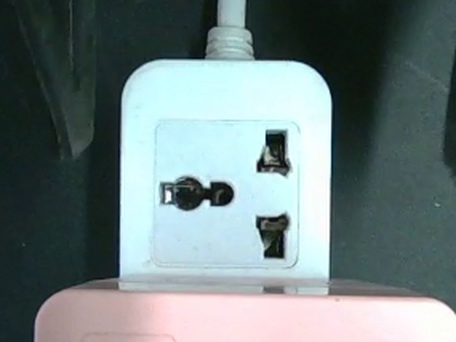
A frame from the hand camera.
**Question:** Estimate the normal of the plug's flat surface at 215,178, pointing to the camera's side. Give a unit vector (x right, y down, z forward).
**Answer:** (-0.03, -0.09, -1.00)

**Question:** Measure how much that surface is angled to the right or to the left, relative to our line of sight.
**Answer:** 3° left

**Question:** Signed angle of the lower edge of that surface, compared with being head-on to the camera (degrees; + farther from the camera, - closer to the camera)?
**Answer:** -5

